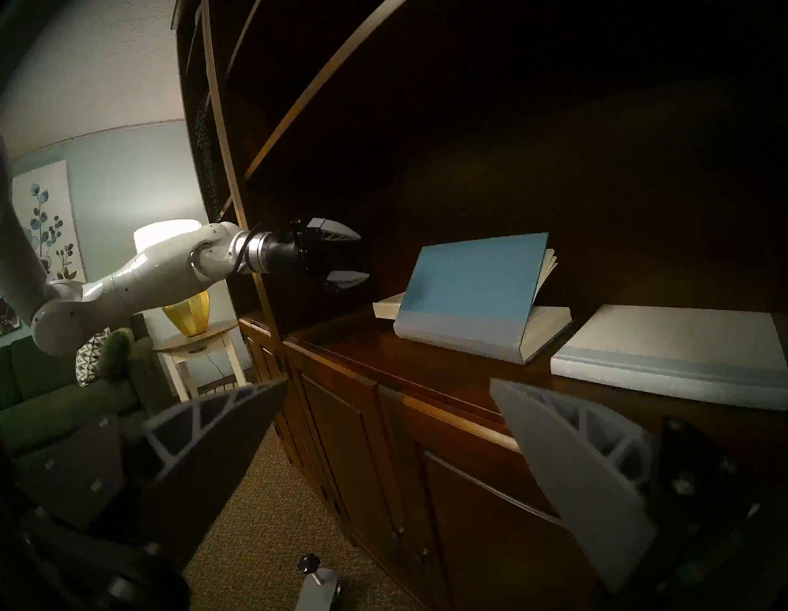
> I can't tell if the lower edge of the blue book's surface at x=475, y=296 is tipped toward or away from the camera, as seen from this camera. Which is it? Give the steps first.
Normal (right, down, forward): x=-0.73, y=-0.36, z=-0.59
Result: Toward the camera
